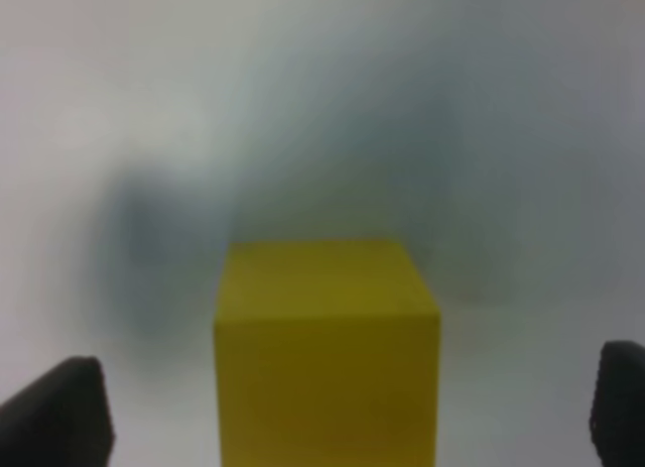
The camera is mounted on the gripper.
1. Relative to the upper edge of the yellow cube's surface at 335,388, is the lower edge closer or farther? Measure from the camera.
Farther.
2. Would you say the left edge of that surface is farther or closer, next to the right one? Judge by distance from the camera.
Closer.
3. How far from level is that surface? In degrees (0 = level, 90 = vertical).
2°.
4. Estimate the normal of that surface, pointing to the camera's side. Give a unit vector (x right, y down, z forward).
x=0.11, y=0.26, z=-0.96
